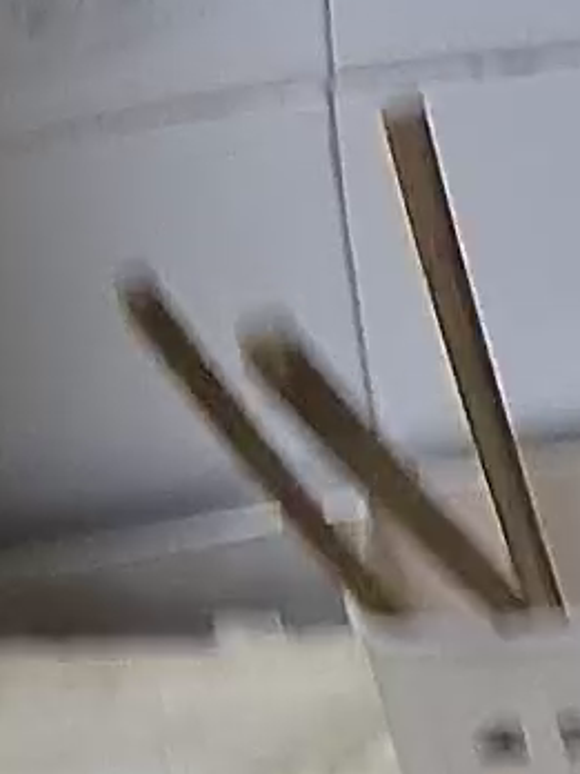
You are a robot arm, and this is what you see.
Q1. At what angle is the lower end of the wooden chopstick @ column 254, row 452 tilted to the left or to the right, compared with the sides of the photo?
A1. 38° to the right

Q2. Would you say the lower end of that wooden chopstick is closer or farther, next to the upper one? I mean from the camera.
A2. farther

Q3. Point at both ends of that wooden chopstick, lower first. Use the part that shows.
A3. column 393, row 621 and column 122, row 279

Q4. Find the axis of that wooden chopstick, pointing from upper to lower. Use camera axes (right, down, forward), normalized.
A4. x=0.49, y=0.64, z=0.59

